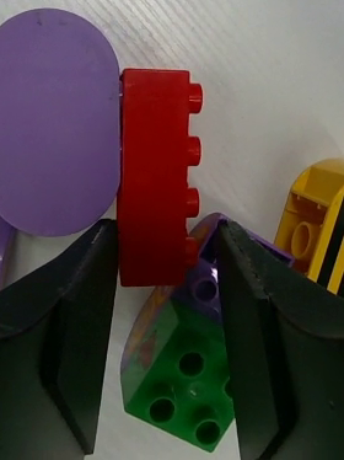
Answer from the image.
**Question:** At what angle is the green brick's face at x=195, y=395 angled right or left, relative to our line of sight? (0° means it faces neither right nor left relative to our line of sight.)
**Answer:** 11 degrees right

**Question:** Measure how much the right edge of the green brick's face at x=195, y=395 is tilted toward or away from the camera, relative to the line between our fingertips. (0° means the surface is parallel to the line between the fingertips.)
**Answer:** 8 degrees away from the camera

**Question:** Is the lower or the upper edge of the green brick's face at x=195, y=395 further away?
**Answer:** The lower edge

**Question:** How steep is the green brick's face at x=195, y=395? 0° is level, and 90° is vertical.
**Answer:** 5 degrees

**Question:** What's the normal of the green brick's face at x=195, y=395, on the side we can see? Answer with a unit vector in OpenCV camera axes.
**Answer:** [0.13, 0.18, -0.98]

